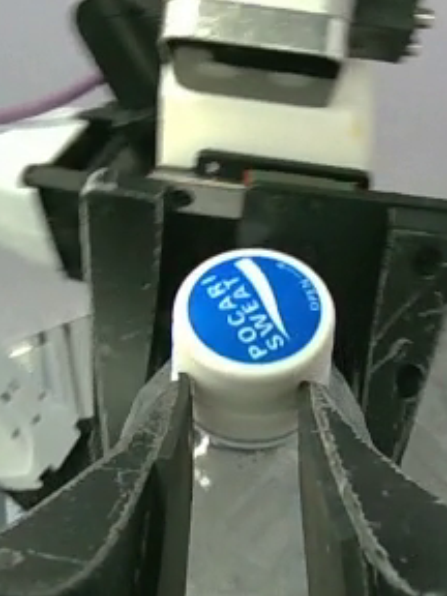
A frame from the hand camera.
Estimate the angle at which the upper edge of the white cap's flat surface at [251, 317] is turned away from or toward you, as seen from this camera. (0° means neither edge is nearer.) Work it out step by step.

Normal (right, down, forward): x=-0.03, y=-0.48, z=-0.88
Result: away by 27 degrees

